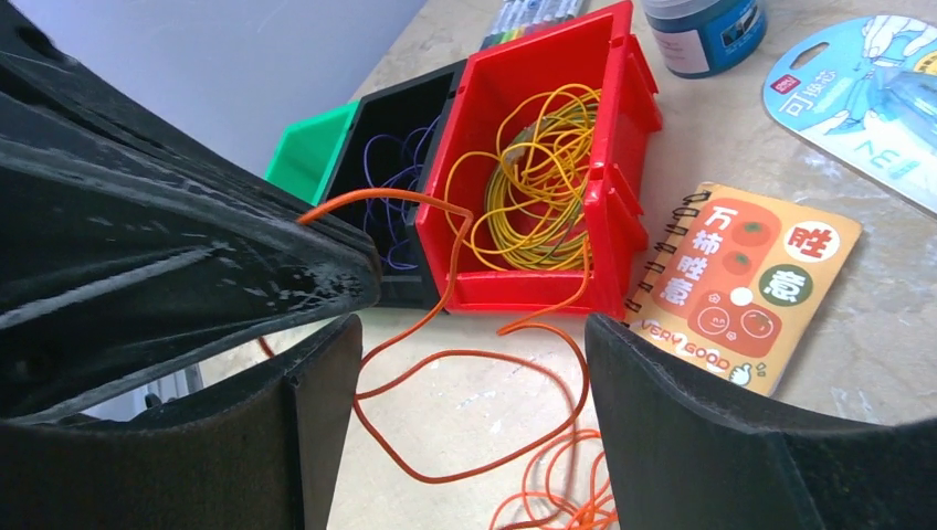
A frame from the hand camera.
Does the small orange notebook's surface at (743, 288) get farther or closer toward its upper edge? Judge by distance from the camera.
Farther.
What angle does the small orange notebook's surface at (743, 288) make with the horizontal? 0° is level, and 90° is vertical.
3°.
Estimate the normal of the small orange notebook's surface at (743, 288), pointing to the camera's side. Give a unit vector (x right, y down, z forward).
(-0.54, -0.42, -0.73)
